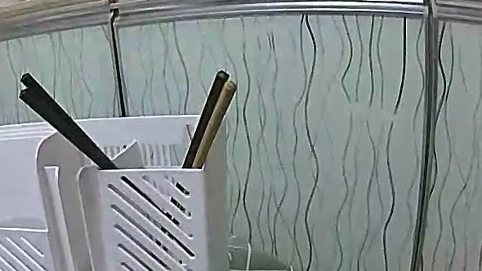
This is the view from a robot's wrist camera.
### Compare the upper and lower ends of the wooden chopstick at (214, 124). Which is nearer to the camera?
Upper.

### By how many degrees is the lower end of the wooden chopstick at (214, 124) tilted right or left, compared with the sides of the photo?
22 degrees left.

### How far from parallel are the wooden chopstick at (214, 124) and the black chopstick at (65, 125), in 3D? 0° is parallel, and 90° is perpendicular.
48 degrees.

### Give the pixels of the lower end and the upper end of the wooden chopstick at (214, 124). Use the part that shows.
(196, 168) and (232, 80)

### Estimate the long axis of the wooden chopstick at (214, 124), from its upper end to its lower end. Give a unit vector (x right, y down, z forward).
x=-0.32, y=0.65, z=0.69

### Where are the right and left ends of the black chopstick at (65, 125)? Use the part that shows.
(112, 171) and (18, 79)

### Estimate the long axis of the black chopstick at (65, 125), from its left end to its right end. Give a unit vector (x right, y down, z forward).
x=0.48, y=0.67, z=0.56

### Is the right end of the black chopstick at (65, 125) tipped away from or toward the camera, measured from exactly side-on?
Away.

